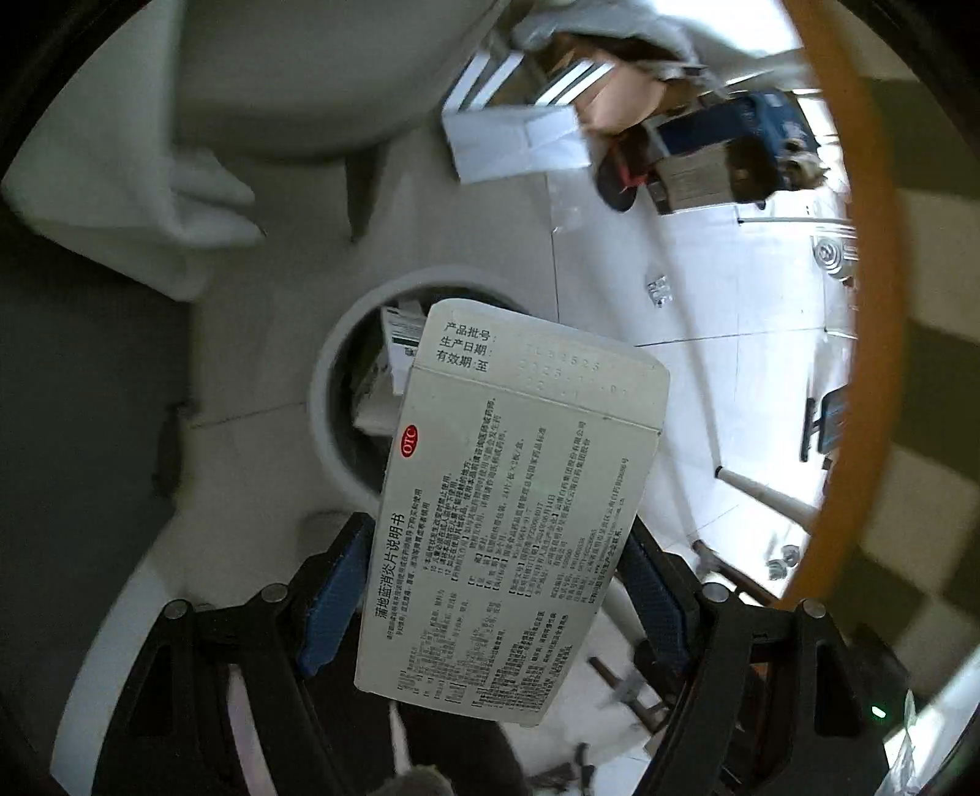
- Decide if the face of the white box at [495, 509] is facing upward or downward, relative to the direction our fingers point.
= Upward
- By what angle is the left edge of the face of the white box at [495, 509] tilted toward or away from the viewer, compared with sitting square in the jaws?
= Away from the viewer by 1°
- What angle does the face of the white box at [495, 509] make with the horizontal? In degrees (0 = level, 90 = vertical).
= 25°
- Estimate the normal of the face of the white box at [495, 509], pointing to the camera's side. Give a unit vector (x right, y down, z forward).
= x=-0.02, y=0.04, z=-1.00
